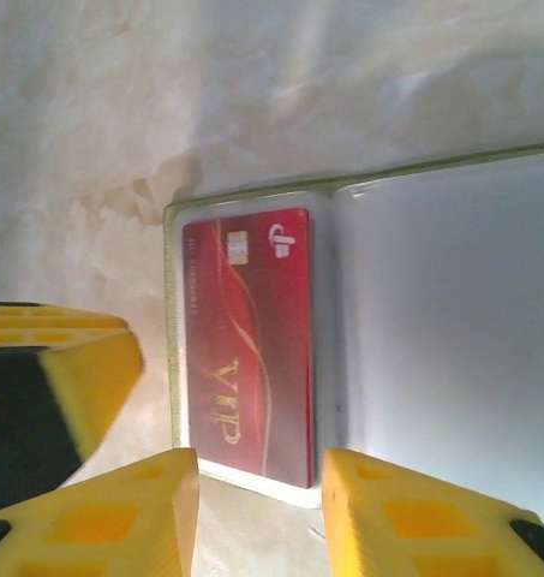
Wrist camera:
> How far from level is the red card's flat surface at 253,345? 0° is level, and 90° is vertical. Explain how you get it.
Normal (right, down, forward): x=-0.52, y=0.02, z=-0.85
Up: x=-0.53, y=0.03, z=-0.85
Result: 1°.
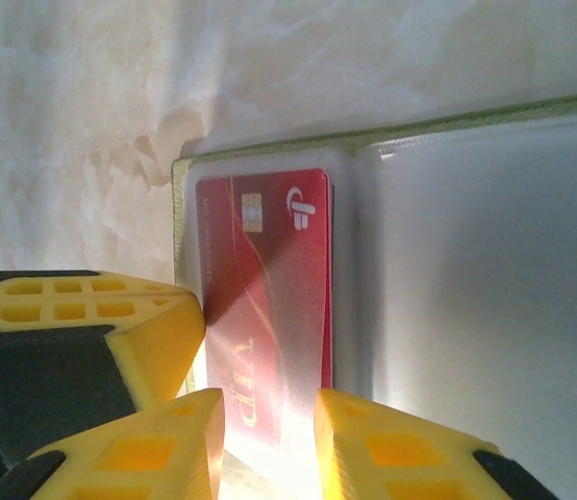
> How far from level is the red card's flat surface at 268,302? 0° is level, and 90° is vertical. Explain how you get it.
Normal (right, down, forward): x=-0.63, y=0.13, z=-0.77
Up: x=-0.58, y=0.10, z=-0.81
Result: 4°.
